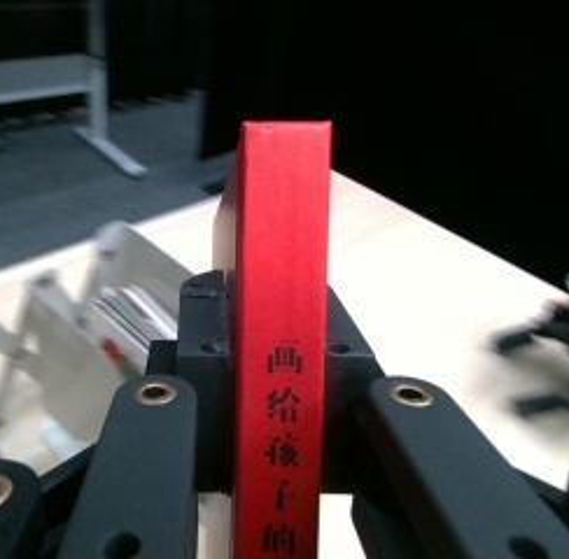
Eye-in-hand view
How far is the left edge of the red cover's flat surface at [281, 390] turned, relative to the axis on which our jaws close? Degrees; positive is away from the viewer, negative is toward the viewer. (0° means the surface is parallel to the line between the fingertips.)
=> -1
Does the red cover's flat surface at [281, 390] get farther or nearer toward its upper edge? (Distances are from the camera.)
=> nearer
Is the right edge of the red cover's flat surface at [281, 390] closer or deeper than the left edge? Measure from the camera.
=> deeper
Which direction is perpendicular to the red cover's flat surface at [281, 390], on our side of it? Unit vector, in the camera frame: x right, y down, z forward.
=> x=0.16, y=0.08, z=-0.98
